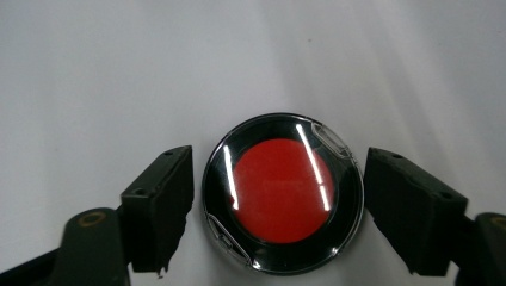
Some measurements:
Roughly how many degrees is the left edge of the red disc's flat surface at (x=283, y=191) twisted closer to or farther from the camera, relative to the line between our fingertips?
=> 3 deg farther from the camera
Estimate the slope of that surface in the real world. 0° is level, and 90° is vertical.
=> 3 deg
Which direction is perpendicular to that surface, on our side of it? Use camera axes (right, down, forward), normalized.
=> x=-0.05, y=-0.21, z=-0.98
